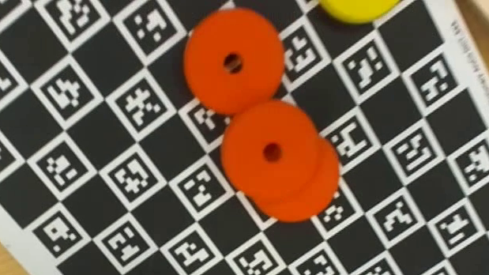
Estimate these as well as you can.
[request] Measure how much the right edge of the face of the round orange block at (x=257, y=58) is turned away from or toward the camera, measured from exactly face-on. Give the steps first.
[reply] Normal (right, down, forward): (0.07, 0.12, -0.99)
Result: away by 5 degrees
